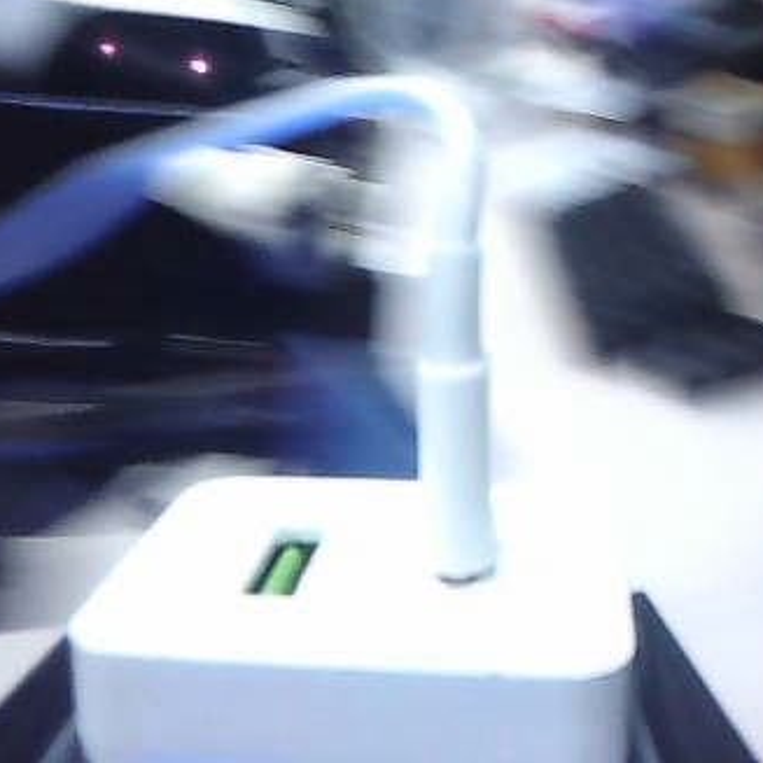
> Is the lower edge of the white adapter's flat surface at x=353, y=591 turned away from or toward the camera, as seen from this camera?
toward
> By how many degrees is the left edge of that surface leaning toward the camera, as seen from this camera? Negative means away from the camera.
-6
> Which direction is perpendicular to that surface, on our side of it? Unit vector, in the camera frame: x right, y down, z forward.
[-0.04, -0.90, -0.44]
